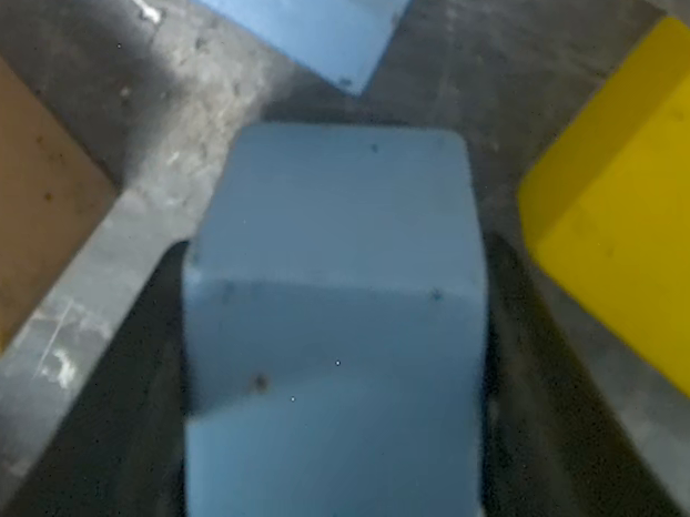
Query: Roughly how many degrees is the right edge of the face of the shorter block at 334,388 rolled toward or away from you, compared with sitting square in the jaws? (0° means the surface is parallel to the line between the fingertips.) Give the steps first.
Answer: Normal (right, down, forward): (-0.06, 0.56, -0.83)
Line between the fingertips: (1.00, 0.01, 0.01)
Result: toward by 4°
